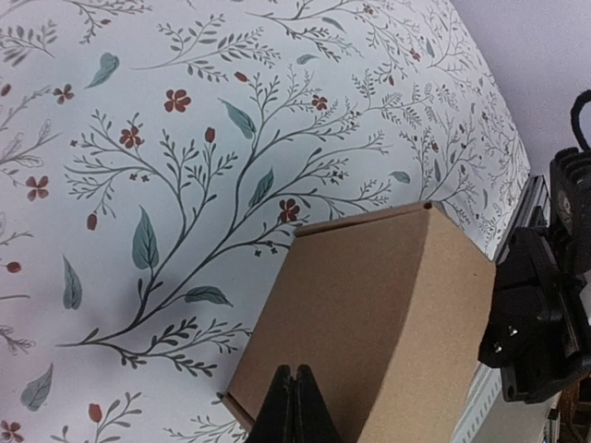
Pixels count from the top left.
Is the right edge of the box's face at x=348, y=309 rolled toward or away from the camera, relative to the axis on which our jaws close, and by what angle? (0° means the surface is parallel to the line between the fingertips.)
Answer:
50 deg toward the camera
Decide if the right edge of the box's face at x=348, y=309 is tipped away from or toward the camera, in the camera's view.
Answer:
toward the camera
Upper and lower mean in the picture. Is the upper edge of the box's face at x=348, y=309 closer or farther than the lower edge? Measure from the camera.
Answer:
farther
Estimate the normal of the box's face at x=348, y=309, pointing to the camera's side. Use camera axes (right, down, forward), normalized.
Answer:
(-0.76, -0.51, -0.40)
